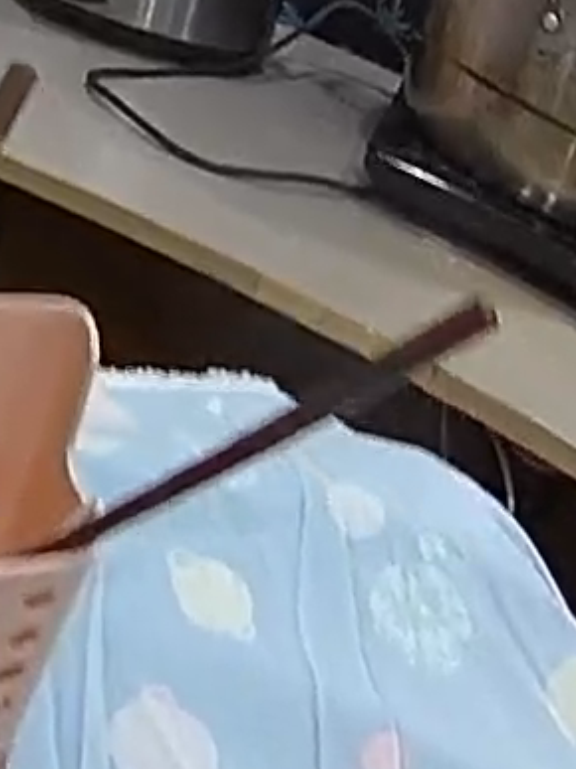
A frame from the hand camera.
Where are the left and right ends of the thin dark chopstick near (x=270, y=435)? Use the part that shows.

(x=39, y=554) and (x=494, y=310)

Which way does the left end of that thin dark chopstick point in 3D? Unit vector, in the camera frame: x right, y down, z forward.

(-0.81, 0.43, 0.40)

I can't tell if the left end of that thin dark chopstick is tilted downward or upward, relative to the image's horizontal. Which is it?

down

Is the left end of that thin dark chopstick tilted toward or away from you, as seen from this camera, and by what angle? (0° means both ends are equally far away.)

27 degrees away

